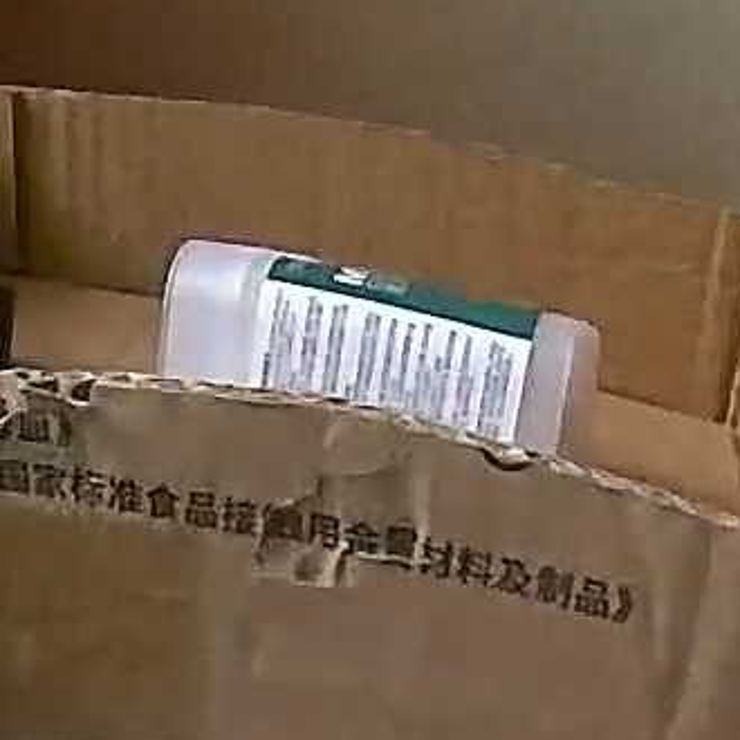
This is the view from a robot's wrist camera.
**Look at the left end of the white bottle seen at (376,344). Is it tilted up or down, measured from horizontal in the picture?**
up

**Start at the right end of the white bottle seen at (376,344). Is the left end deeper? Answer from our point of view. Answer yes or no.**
yes

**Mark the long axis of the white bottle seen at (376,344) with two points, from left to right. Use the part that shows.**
(159,298) and (590,401)

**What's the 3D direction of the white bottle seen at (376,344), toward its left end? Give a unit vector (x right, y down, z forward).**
[-0.97, -0.20, 0.17]

